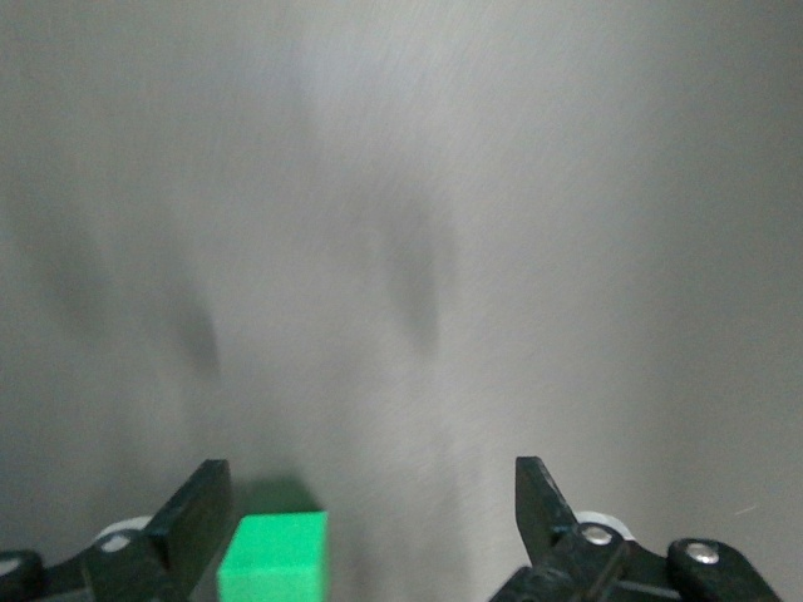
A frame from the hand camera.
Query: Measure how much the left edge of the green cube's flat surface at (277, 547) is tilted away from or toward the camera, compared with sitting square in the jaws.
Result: toward the camera by 5 deg
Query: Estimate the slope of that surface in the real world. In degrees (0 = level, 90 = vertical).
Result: 89 deg
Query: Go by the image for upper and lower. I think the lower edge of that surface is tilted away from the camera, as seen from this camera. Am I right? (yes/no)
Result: no
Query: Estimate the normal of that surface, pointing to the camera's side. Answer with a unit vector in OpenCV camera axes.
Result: [0.06, -0.98, -0.17]
